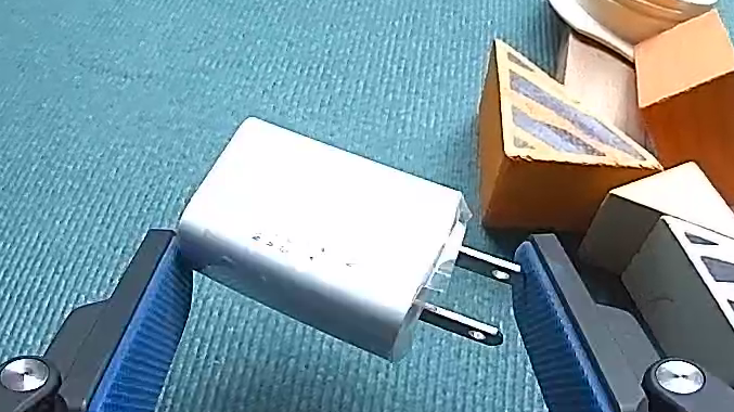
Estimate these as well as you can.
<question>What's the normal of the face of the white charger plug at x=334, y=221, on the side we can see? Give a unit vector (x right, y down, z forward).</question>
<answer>[0.01, -0.47, -0.88]</answer>
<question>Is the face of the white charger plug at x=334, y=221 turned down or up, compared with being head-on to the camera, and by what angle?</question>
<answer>27° up</answer>
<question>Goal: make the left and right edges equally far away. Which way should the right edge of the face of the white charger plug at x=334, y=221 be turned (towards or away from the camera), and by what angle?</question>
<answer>turn it 2° away from the camera</answer>
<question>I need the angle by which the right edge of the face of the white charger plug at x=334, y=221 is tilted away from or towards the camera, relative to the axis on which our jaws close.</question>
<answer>2° towards</answer>
